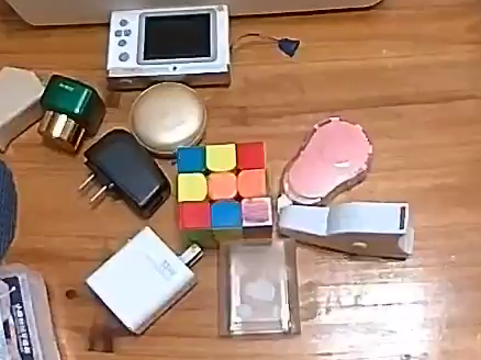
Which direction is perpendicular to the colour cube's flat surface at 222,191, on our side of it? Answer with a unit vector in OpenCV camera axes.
x=-0.06, y=-0.30, z=-0.95
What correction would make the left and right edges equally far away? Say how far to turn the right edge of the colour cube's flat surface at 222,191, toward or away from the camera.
turn it away from the camera by 5°
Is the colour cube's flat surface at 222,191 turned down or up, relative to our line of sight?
up
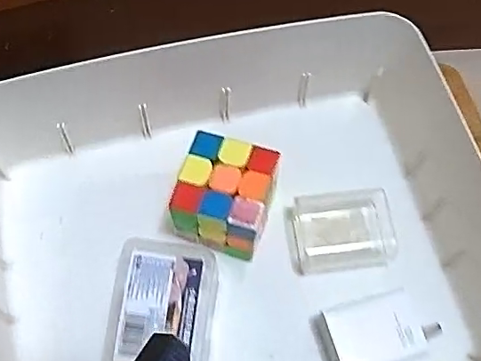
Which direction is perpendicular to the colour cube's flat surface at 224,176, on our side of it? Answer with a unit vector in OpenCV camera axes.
x=0.00, y=-0.46, z=-0.89
